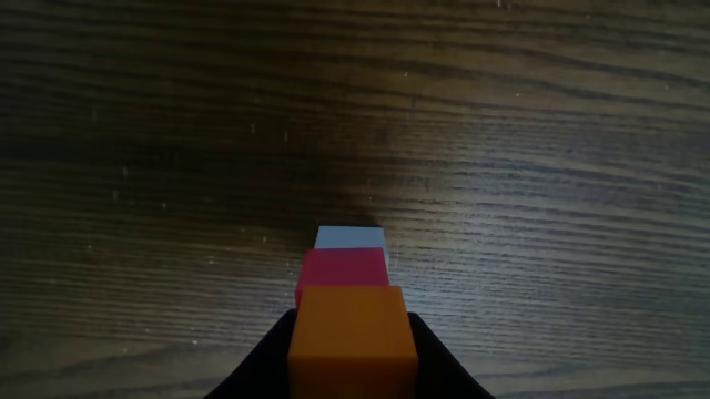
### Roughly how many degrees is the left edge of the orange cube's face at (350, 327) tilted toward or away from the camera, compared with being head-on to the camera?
toward the camera by 3°

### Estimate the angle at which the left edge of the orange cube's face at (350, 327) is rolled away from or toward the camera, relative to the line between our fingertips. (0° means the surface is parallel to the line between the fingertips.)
0°

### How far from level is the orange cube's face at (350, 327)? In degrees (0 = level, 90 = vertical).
80°

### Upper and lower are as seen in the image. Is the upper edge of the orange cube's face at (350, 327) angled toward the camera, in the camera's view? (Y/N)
N

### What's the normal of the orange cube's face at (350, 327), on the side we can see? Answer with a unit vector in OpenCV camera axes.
[0.04, -0.90, -0.44]

